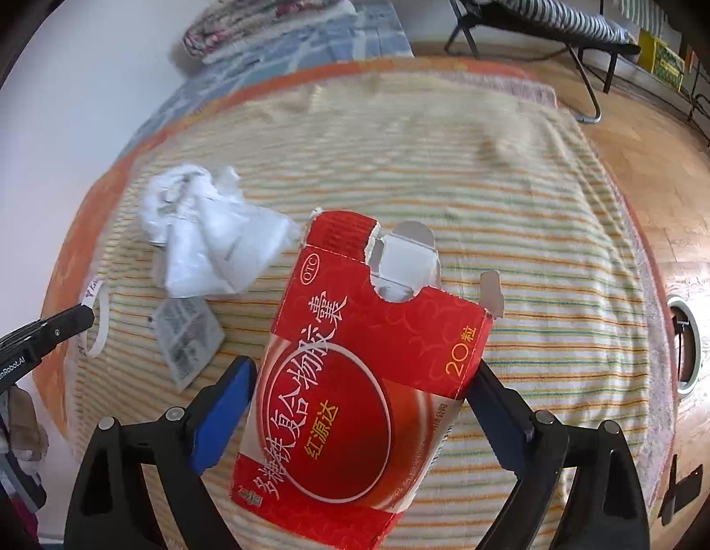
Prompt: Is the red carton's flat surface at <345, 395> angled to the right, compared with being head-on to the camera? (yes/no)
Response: no

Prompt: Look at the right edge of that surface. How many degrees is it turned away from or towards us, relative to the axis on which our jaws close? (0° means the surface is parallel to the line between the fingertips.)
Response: towards by 7°

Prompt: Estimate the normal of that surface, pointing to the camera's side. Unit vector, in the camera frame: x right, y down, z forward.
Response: [-0.12, -0.16, -0.98]

